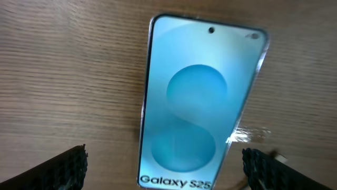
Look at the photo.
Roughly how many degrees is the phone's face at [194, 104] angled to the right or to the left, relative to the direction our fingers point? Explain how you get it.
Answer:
Normal (right, down, forward): [0.02, 0.41, -0.91]
Fingers: [0.00, -0.44, 0.90]
Result: 1° to the right
